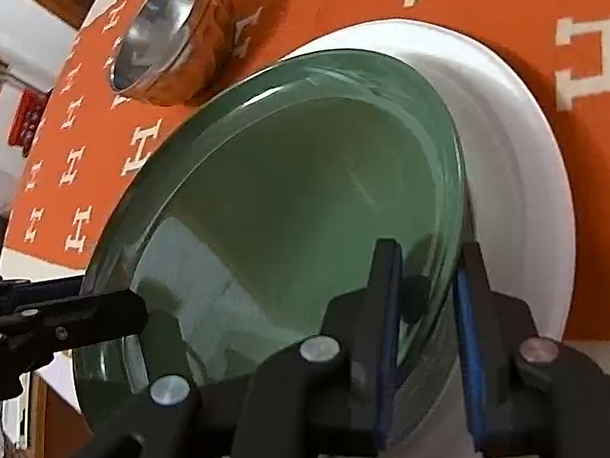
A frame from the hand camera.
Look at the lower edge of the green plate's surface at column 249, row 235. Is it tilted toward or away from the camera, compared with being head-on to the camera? Toward.
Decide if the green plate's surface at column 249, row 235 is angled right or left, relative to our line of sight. Left.
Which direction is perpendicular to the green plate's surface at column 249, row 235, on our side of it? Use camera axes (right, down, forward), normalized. [-0.56, -0.36, -0.74]
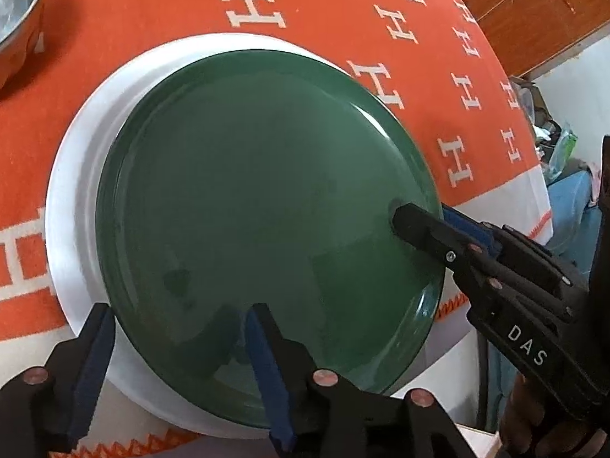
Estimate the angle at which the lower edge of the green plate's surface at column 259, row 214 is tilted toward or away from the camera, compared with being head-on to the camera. 13 degrees toward.
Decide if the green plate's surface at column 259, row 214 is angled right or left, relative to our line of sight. Right.
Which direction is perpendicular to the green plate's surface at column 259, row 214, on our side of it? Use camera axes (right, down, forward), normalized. [0.47, -0.17, -0.87]
